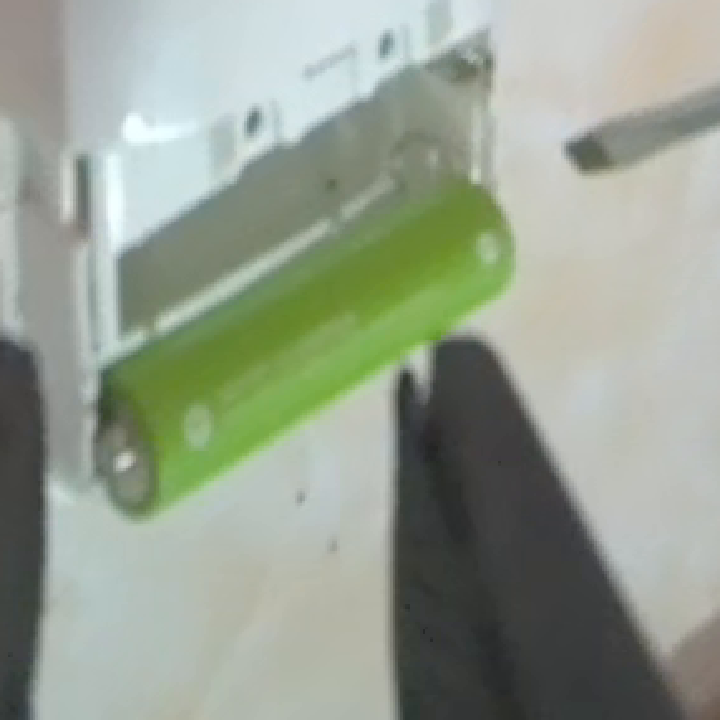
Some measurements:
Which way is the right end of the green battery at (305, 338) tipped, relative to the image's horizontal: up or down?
Up

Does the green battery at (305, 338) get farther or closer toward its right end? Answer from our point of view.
Farther

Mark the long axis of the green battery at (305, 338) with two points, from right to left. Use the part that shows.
(503, 215) and (99, 466)

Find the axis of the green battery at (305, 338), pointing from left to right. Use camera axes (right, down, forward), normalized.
[0.75, -0.42, 0.51]

